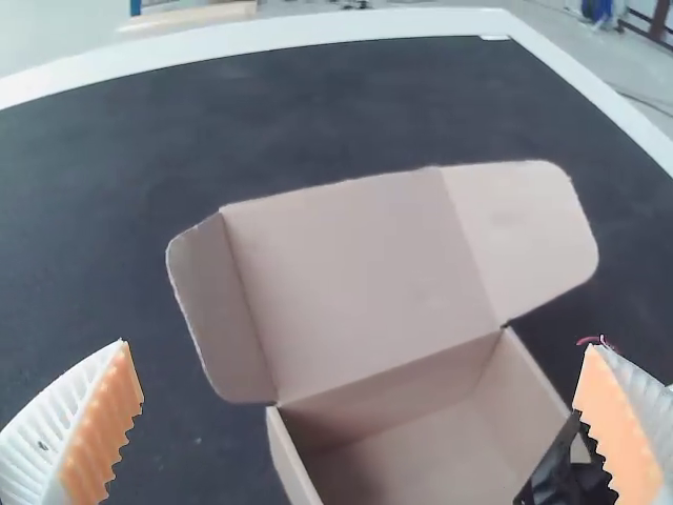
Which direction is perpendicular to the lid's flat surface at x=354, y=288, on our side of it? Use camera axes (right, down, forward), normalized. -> (0.28, -0.30, -0.91)
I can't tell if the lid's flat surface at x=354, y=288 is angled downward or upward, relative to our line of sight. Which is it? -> Upward
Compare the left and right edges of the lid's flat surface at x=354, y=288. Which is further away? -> The right edge
